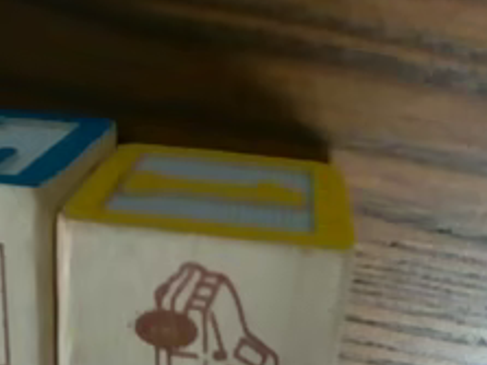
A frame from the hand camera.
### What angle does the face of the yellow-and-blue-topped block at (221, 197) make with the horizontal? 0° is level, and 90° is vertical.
89°

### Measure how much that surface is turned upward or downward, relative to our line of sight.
69° up

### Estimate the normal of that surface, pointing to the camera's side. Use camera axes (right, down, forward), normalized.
x=0.09, y=-0.94, z=-0.33

